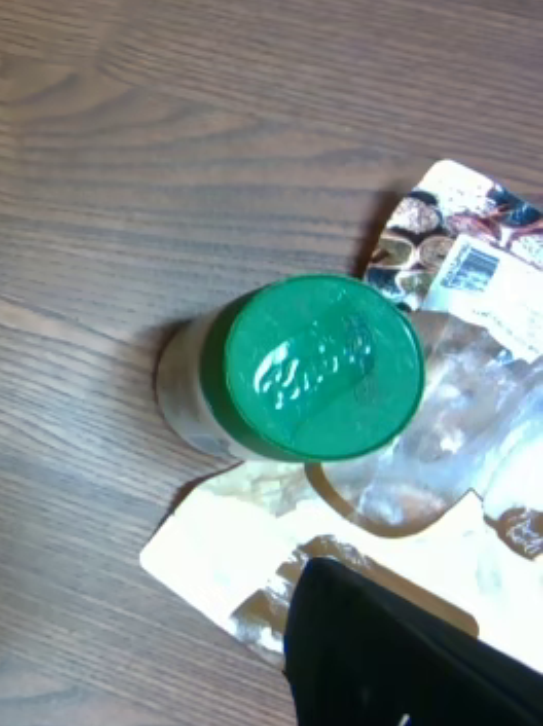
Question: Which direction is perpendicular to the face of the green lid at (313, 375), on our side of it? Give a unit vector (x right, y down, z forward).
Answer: (0.41, -0.13, -0.90)

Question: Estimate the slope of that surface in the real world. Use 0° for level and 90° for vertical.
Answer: 1°

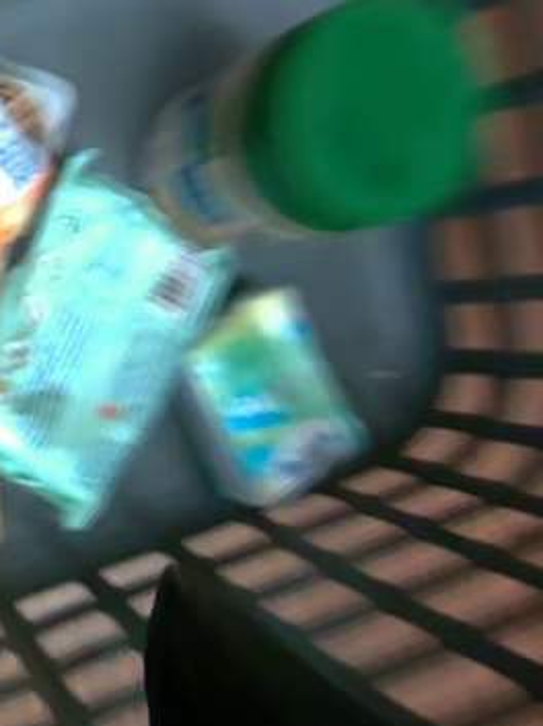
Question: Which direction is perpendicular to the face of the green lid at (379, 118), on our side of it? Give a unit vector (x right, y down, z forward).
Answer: (0.59, 0.12, -0.80)

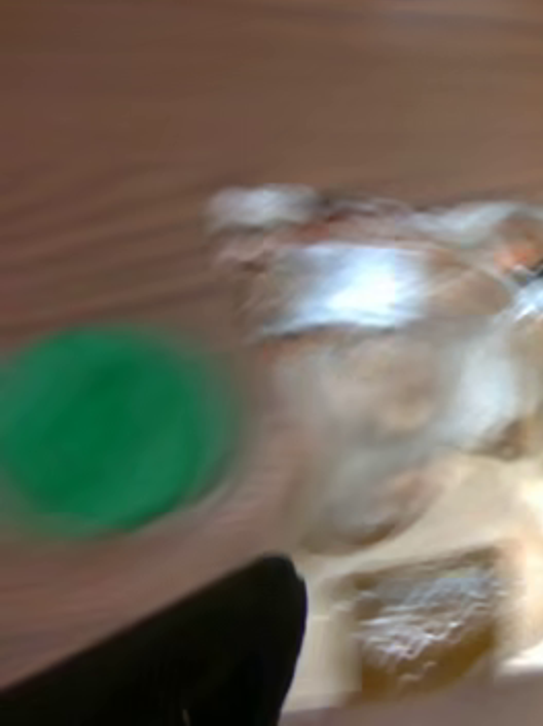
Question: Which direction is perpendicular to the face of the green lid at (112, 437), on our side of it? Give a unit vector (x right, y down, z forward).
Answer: (-0.14, -0.22, -0.97)

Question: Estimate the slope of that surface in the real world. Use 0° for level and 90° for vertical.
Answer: 1°

